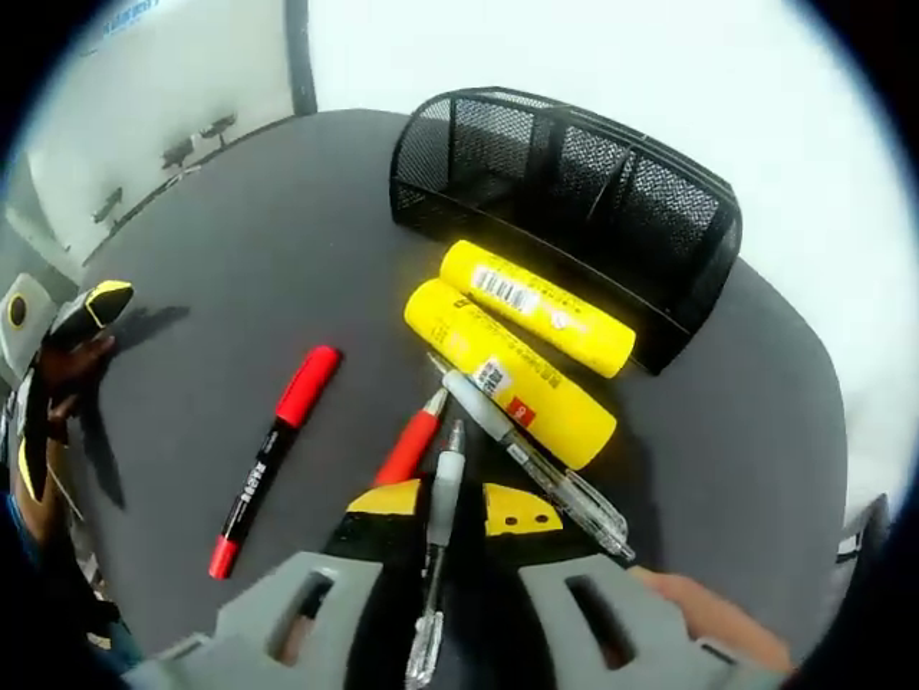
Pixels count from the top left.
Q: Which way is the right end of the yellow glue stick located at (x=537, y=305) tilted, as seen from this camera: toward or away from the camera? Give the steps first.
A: Ends: right (x=627, y=358); left (x=444, y=257)
Axis, left to right (right, down, forward): x=0.82, y=0.50, z=-0.28
Result: Toward the camera
